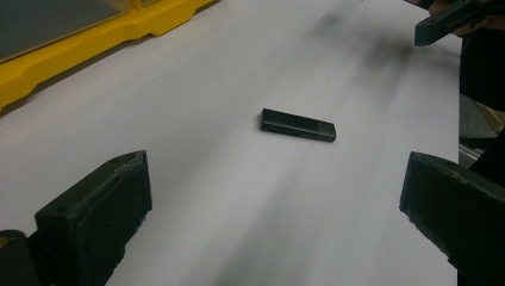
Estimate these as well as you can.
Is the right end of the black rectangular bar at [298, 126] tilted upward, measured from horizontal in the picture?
No

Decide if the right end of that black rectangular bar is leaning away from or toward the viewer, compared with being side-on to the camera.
Away from the viewer

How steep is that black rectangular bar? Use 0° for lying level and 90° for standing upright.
2°

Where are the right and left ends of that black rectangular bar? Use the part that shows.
[336, 134] and [260, 119]

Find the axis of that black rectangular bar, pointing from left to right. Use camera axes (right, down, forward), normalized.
(0.97, 0.18, 0.16)

